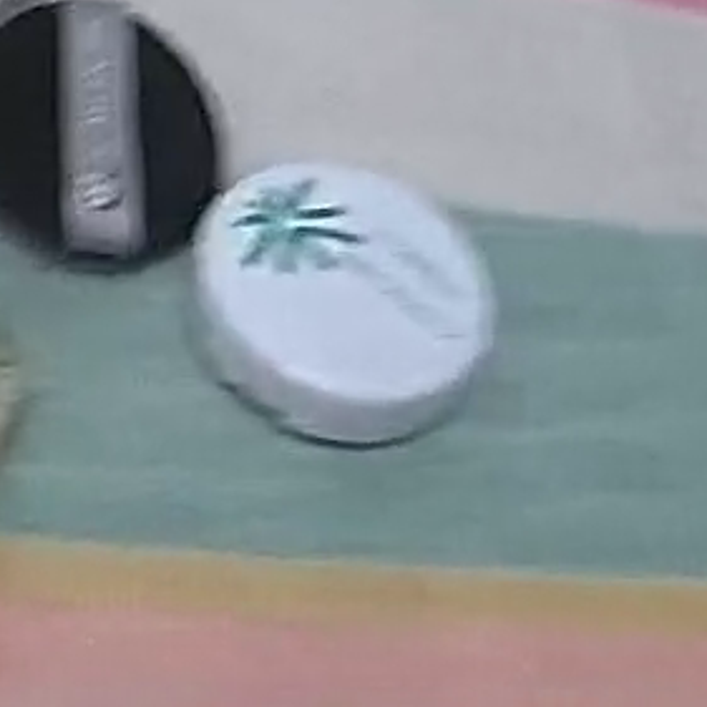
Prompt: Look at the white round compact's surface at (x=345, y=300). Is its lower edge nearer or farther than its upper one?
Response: Nearer.

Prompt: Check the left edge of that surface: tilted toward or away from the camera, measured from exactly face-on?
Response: Toward the camera.

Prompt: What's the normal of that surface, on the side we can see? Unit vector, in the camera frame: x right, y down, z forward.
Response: x=0.30, y=-0.58, z=-0.76

